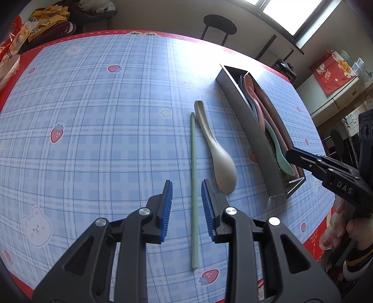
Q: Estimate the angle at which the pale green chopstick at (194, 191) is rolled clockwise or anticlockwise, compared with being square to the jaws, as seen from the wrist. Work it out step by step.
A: Ends: upper (192, 111); lower (195, 269)
Axis, lower to upper (right, down, forward): [-0.01, -0.92, 0.38]
Fingers: [-0.01, -0.27, 0.96]
Result: 0 degrees
